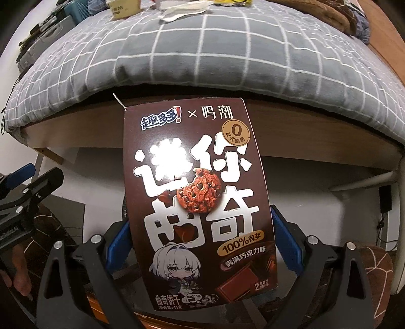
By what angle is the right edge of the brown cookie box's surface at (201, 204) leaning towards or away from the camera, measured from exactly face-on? 6 degrees away
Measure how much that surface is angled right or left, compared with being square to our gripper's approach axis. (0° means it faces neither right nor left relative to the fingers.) 8 degrees right
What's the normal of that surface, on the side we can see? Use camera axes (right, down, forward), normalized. x=0.10, y=-0.22, z=-0.97
